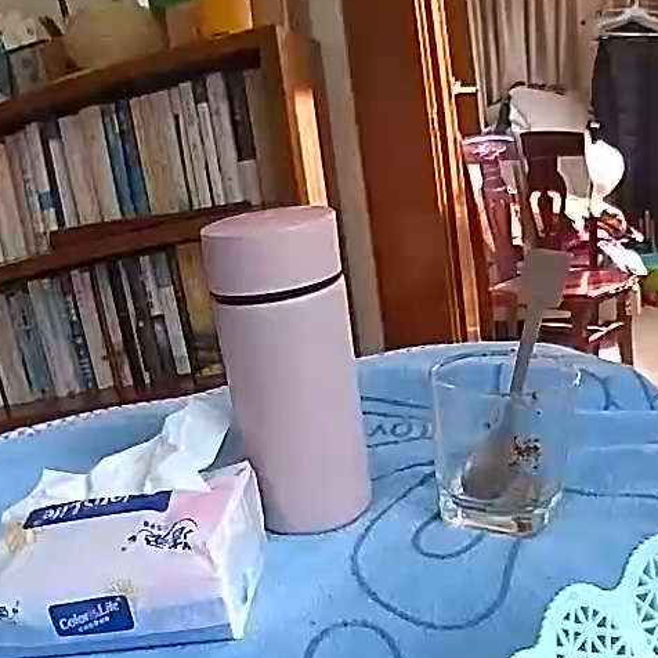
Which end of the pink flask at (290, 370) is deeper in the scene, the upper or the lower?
Lower
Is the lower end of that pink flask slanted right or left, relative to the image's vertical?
Right
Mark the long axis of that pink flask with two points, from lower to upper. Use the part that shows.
(329, 529) and (254, 211)
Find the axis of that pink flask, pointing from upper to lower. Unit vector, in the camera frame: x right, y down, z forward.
(0.20, 0.93, 0.31)
